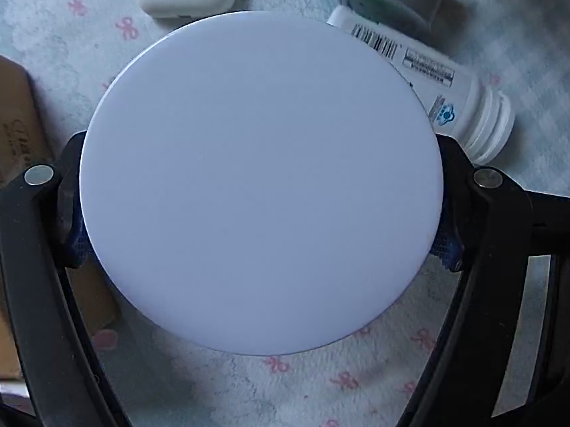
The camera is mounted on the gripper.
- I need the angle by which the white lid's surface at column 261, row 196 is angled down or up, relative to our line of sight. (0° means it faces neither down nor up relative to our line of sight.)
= 5 degrees down
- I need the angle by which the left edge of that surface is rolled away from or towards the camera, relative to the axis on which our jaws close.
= 1 degree away from the camera
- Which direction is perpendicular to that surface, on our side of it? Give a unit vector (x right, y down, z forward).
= [0.04, 0.13, -0.99]
